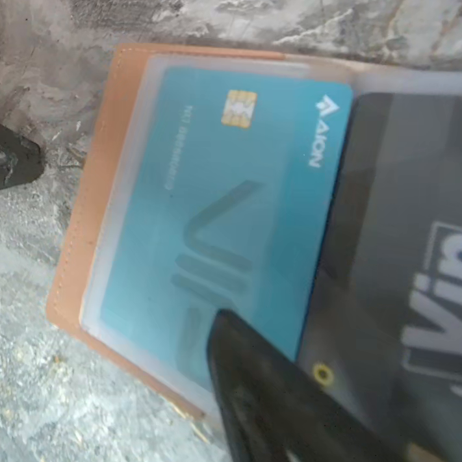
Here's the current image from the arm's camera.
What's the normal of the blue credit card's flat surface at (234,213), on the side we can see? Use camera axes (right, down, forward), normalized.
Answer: x=-0.30, y=-0.09, z=-0.95
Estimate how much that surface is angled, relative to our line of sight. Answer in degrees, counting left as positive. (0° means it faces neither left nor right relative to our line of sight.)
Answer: 17
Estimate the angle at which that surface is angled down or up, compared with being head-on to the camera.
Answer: 7° up
